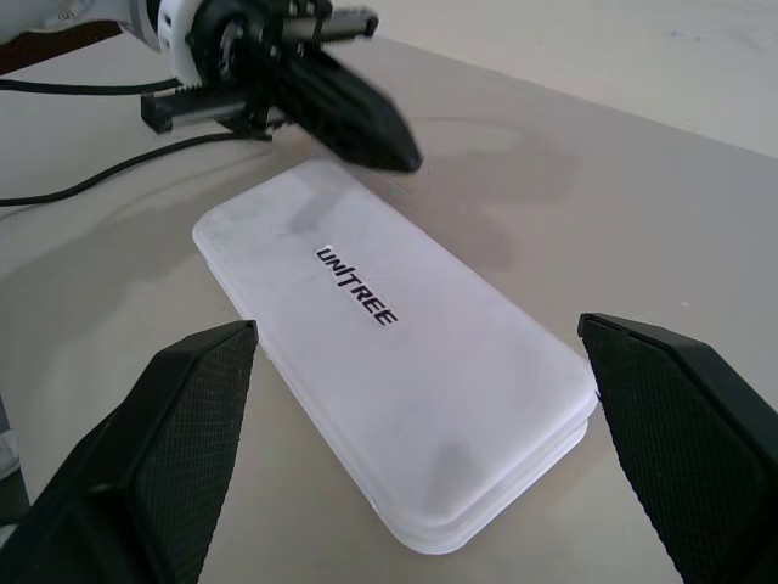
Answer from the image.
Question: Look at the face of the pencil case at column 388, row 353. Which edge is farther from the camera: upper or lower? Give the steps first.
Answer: Normal (right, down, forward): [-0.14, -0.66, -0.74]
Result: the upper edge

